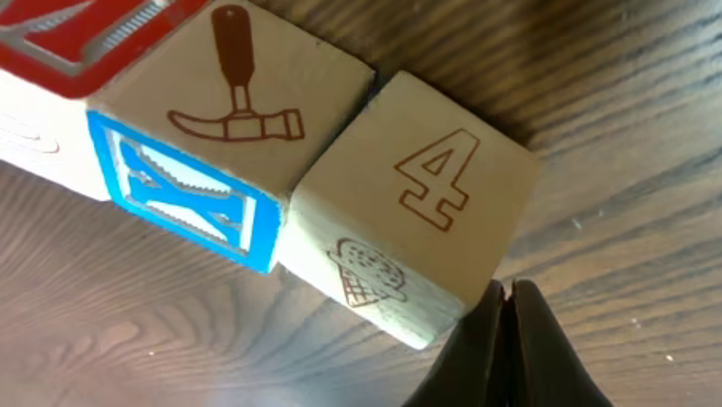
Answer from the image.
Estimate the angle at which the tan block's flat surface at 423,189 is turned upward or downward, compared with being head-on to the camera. up by 19 deg
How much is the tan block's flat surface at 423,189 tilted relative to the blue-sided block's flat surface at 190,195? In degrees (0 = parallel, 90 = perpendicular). 76 deg
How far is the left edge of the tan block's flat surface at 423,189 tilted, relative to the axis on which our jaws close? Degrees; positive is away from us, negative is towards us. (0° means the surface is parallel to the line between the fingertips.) -19
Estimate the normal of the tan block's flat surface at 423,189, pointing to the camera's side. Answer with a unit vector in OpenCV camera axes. [0.08, -0.29, -0.95]
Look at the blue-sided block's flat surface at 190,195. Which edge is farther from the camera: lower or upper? lower
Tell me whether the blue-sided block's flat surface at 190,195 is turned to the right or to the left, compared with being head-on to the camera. left
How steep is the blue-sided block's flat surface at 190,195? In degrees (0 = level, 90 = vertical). 3 deg
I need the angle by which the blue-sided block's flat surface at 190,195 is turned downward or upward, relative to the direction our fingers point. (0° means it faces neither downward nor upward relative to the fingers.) down by 17 deg
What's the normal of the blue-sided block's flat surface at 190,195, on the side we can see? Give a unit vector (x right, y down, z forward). [-0.43, 0.74, -0.52]
